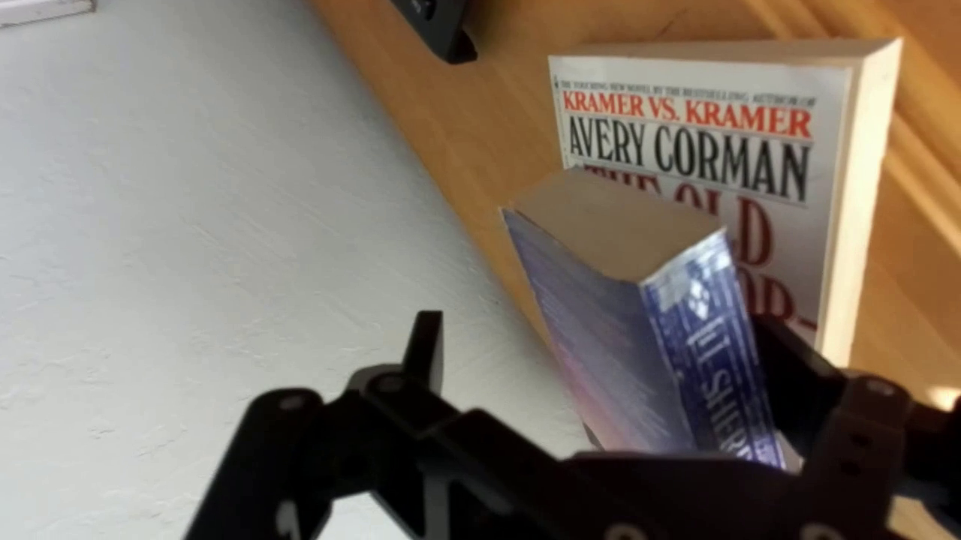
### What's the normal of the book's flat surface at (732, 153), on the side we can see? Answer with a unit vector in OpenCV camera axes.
(-0.79, 0.42, -0.44)

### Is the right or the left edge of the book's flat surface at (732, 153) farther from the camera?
the left edge

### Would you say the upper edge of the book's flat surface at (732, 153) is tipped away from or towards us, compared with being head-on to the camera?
towards us

